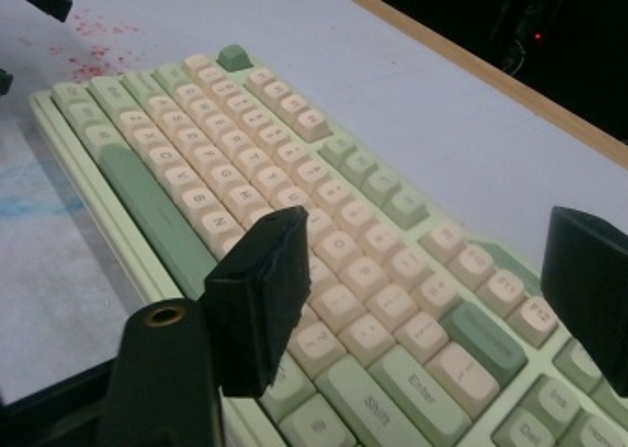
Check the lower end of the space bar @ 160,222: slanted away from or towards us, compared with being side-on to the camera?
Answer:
Towards
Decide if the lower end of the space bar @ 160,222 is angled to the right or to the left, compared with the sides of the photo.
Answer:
Right
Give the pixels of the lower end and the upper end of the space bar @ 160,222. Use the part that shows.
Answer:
208,290 and 107,148
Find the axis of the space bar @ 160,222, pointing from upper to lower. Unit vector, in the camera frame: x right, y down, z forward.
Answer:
x=0.59, y=0.62, z=-0.52
